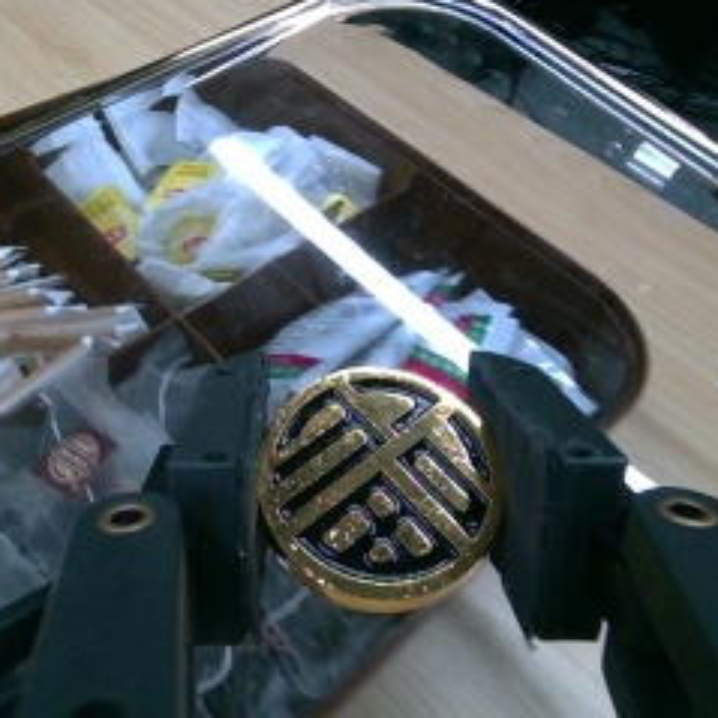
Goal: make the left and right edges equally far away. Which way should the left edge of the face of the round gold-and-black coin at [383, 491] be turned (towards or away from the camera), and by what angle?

turn it away from the camera by 3 deg

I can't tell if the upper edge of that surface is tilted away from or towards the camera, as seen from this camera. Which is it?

away

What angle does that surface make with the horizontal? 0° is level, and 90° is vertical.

7 deg

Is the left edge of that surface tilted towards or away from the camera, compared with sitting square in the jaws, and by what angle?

away by 2 deg

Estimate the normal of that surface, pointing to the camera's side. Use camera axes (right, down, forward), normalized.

(0.02, -0.59, -0.81)

